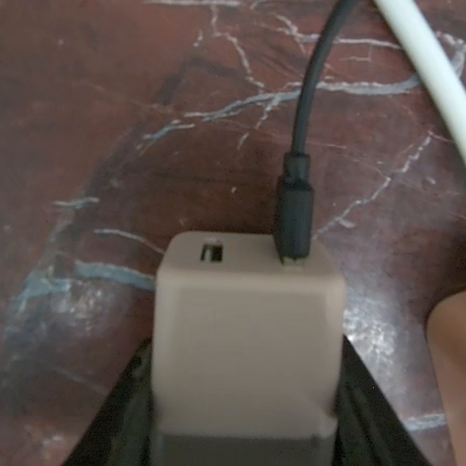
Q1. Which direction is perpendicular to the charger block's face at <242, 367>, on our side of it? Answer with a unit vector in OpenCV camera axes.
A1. (-0.02, 0.26, -0.97)

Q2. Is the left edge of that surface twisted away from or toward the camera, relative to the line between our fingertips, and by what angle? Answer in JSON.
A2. {"direction": "none", "degrees": 0}

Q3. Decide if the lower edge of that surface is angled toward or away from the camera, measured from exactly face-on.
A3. away

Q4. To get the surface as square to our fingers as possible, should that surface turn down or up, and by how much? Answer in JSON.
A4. {"turn": "down", "degrees": 24}

